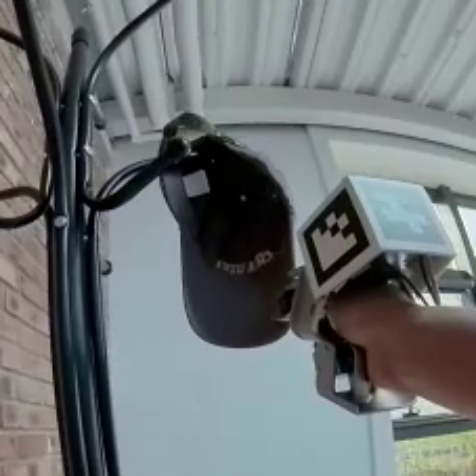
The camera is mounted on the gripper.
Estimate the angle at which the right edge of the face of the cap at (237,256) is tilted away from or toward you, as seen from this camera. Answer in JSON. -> {"direction": "toward", "degrees": 16}
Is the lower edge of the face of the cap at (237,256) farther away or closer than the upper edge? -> closer
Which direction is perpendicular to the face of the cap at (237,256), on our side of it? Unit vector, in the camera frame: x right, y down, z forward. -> [-0.27, -0.26, -0.93]
